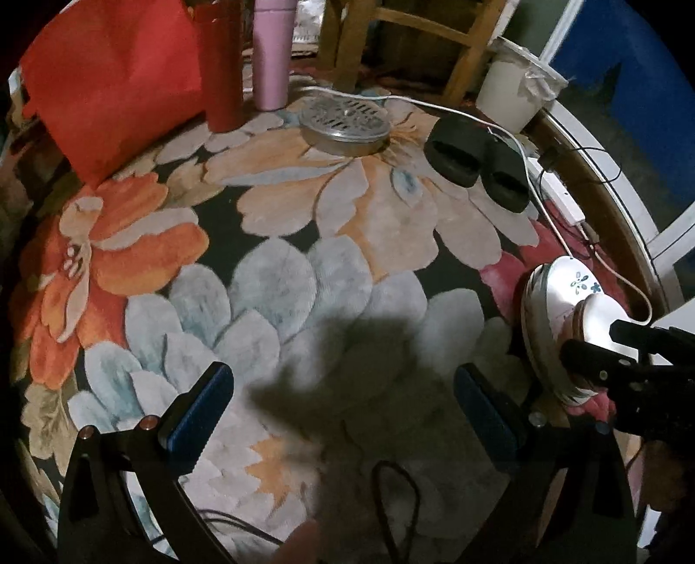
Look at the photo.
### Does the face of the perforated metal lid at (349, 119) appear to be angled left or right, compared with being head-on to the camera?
right

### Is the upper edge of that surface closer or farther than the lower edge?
farther

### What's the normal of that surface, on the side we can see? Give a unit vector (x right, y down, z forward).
x=0.18, y=-0.44, z=-0.88

